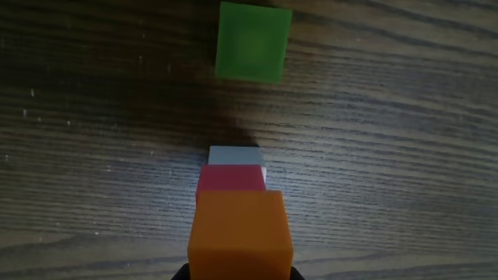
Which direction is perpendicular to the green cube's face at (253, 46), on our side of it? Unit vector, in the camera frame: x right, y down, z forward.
[0.06, 0.32, -0.95]
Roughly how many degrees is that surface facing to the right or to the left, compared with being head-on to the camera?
to the right by 4 degrees
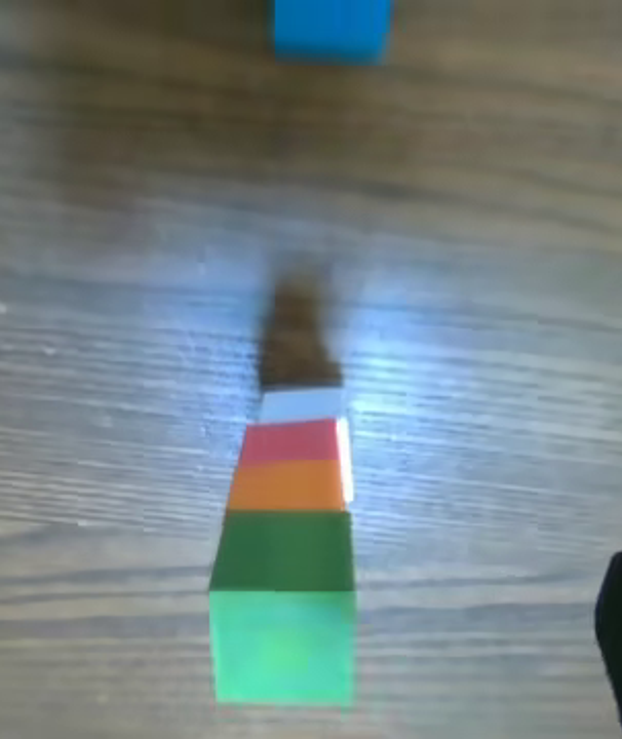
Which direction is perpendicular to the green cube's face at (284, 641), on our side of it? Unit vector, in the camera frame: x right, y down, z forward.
[-0.09, 0.30, -0.95]
